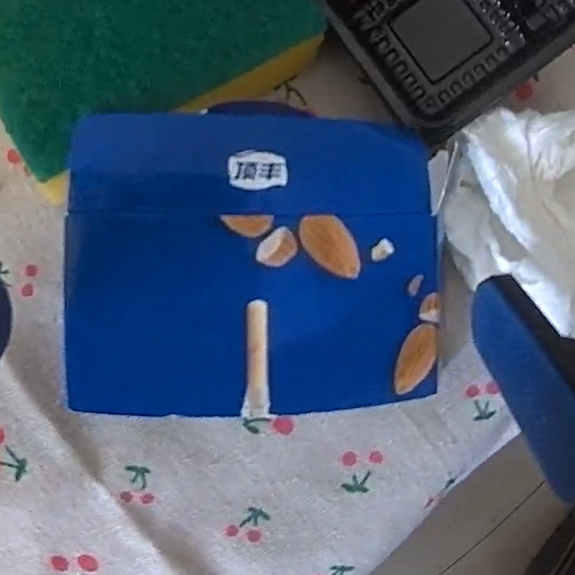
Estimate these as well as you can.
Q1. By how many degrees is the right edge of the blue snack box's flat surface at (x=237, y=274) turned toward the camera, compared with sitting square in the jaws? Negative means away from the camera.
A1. -8

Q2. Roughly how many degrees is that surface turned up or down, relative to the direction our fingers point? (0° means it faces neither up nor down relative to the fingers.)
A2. Up by 28°

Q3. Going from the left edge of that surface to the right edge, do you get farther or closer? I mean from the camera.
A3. Farther

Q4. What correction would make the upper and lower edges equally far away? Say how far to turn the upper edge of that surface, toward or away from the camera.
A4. Turn it away from the camera by 3°

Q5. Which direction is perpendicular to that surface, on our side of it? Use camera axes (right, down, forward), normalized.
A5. [0.24, 0.08, -0.97]

